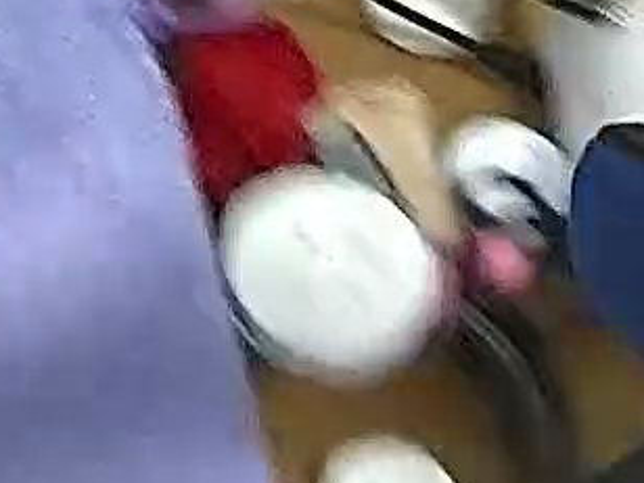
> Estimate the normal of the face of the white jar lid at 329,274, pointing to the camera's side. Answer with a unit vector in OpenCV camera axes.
(0.24, -0.48, -0.84)
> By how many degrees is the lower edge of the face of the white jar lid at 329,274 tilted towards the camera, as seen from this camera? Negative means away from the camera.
29
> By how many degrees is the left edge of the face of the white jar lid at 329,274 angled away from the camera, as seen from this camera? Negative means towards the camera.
-16
